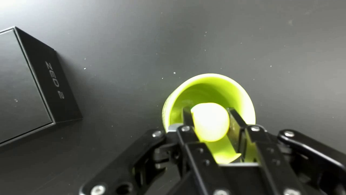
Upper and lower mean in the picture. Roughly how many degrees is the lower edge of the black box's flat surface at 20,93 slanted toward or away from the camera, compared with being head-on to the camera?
toward by 4°
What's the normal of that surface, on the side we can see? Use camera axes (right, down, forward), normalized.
(0.11, -0.04, -0.99)
